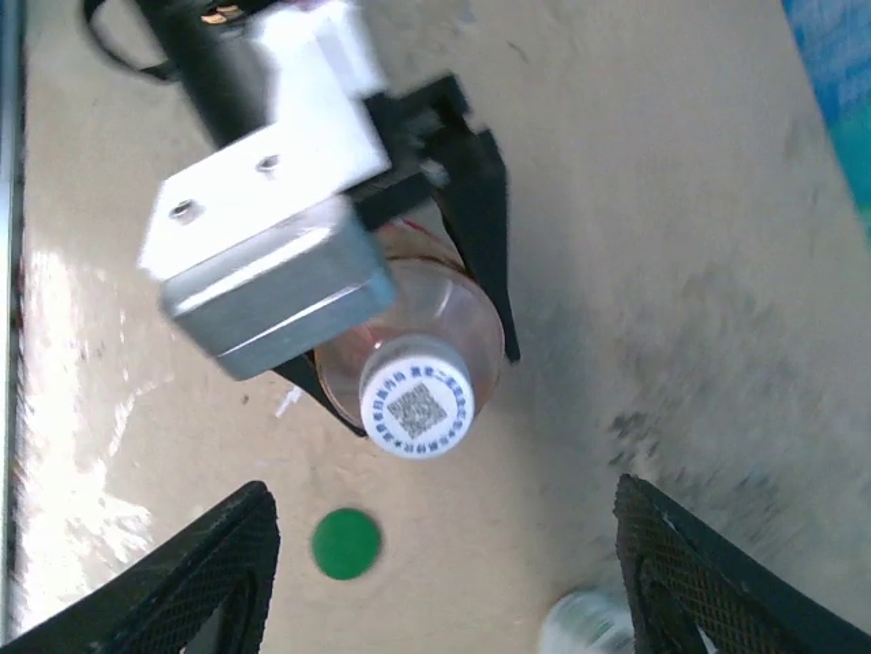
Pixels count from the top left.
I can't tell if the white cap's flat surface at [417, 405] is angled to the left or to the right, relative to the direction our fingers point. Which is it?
To the right
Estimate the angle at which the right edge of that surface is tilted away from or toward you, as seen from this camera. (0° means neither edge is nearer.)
Away from me by 7°
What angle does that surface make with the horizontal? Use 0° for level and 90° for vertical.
36°
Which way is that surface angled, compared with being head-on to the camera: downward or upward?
Downward
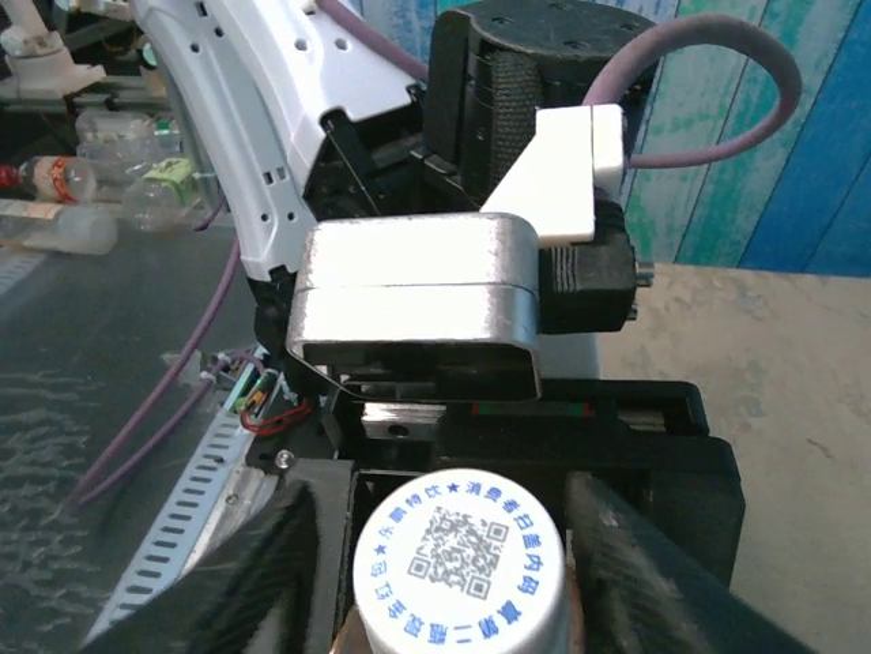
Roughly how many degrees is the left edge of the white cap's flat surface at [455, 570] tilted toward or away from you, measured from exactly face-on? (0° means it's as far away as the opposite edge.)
Away from me by 6°
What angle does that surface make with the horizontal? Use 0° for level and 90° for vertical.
8°
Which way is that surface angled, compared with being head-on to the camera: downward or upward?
Upward
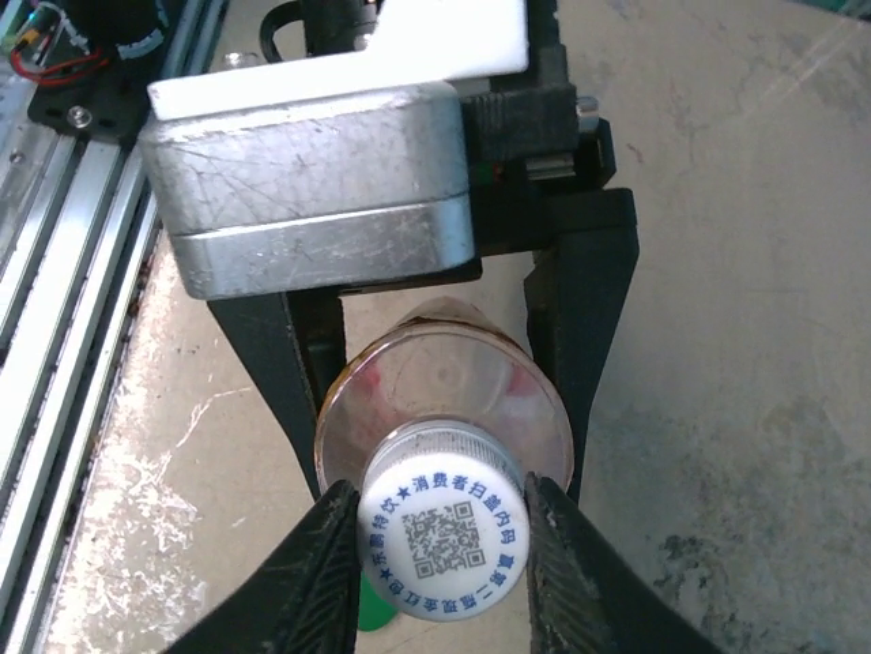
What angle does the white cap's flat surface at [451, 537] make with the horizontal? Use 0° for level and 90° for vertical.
31°
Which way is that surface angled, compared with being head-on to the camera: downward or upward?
Downward
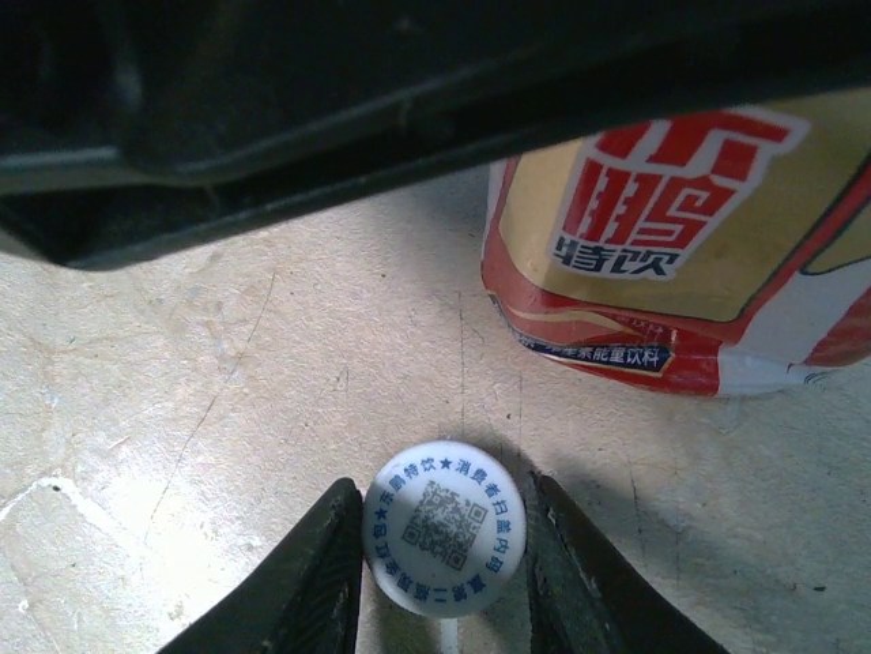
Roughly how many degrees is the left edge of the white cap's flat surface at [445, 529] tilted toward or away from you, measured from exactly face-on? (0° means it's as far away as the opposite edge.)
Away from me by 2°
